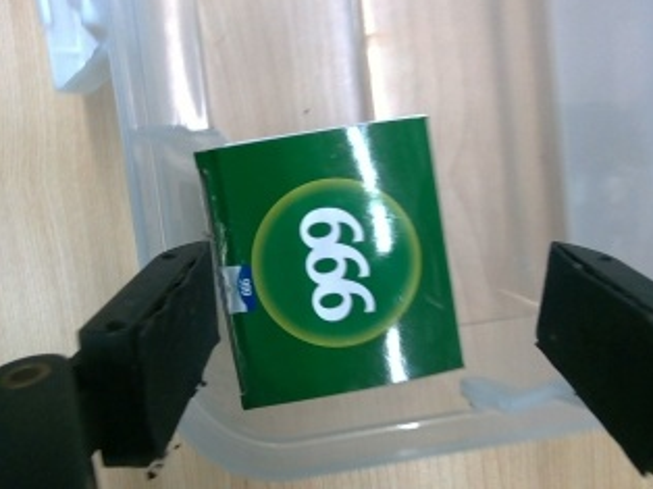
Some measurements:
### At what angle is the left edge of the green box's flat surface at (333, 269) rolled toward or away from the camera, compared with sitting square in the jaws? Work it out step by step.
Normal (right, down, forward): (0.04, 0.07, -1.00)
Line between the fingertips: (1.00, 0.01, -0.02)
Result: 3° toward.

